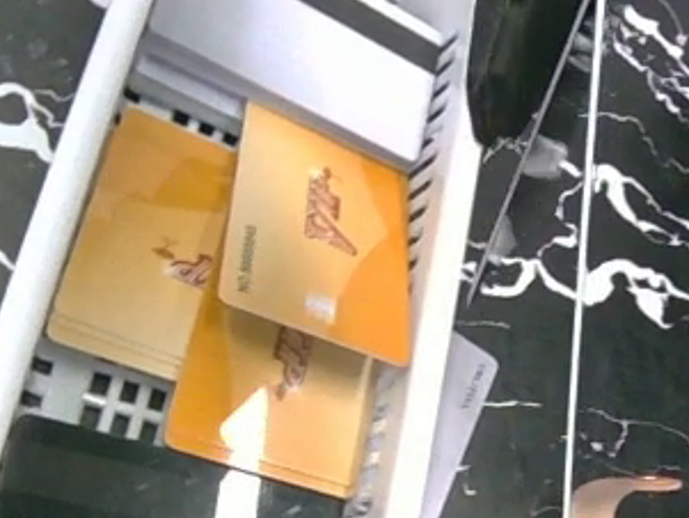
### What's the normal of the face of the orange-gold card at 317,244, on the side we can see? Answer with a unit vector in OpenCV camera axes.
(0.46, -0.62, -0.63)

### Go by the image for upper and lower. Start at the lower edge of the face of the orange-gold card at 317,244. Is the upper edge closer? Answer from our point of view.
no

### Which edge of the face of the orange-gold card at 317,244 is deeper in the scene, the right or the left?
right

